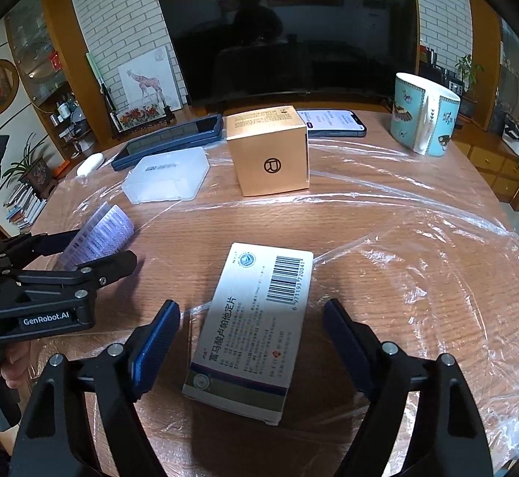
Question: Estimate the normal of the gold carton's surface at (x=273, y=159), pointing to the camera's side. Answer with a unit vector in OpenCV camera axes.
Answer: [0.06, 0.75, -0.65]

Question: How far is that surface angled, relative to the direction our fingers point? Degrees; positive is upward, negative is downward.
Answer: -36

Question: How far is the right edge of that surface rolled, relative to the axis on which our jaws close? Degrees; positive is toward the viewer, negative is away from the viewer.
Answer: -2

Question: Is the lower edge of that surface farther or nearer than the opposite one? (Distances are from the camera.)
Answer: Farther

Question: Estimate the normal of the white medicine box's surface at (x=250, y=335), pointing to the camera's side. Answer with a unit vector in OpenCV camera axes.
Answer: [-0.13, -0.59, -0.80]

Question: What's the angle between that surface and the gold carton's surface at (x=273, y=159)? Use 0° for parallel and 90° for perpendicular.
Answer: 86°

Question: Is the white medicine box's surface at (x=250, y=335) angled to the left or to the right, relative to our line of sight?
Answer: Left

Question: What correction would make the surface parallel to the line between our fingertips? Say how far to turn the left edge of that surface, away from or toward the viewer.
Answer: Turn it toward the viewer by 9°

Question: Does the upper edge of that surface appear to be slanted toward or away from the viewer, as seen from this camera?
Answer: Away

